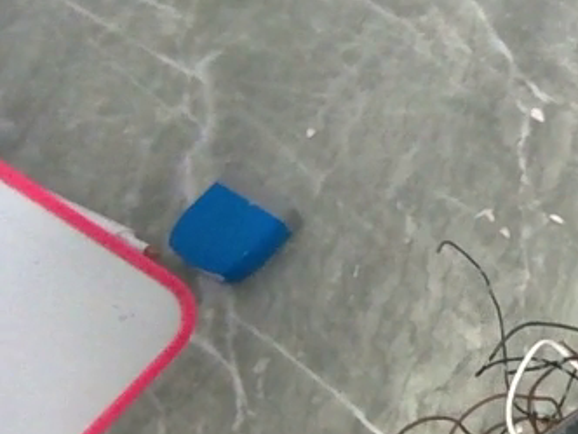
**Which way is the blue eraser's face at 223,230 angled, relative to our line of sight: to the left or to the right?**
to the left

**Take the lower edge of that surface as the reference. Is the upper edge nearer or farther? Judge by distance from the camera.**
farther

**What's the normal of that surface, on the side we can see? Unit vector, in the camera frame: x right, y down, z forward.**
[-0.26, -0.38, -0.89]

